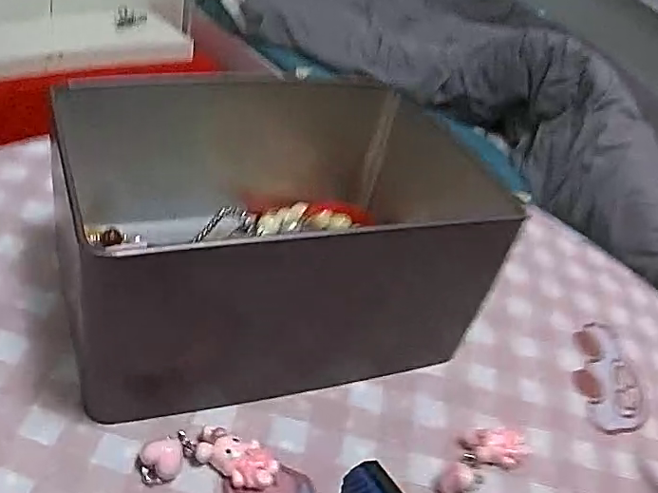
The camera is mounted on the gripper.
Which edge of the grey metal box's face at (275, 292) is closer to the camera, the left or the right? left
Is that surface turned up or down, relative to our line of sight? down
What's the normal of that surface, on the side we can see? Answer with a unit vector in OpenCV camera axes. (0.42, 0.64, -0.65)
